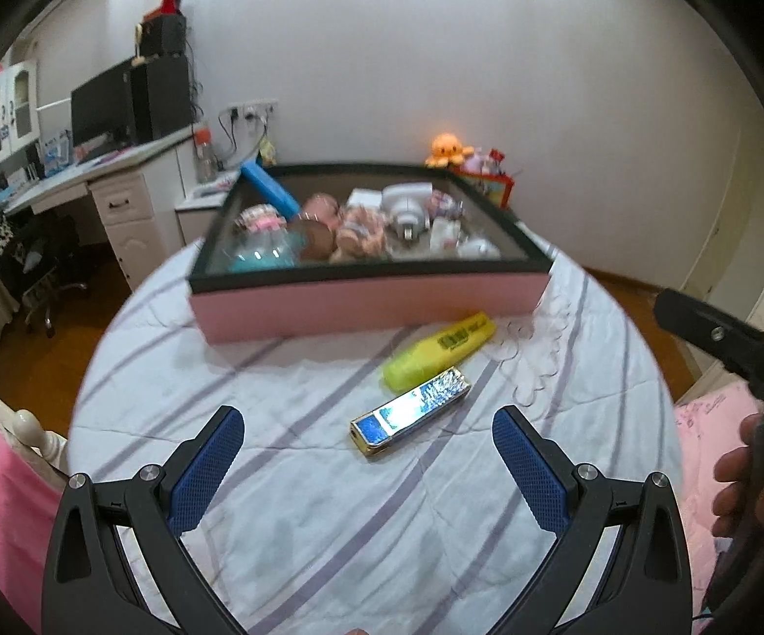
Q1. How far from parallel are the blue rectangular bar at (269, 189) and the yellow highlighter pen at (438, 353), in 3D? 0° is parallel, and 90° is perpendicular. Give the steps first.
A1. Ends: upper (243, 162); lower (296, 216)
Axis, lower to upper (right, down, forward): [-0.68, -0.73, -0.09]
Other ends: right (493, 320); left (383, 383)
Other axis, left to right: [0.80, -0.34, 0.49]
Result: 70 degrees

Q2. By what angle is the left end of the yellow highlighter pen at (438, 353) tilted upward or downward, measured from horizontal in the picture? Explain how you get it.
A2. Ends: left (383, 383); right (493, 320)
Result: 30 degrees down

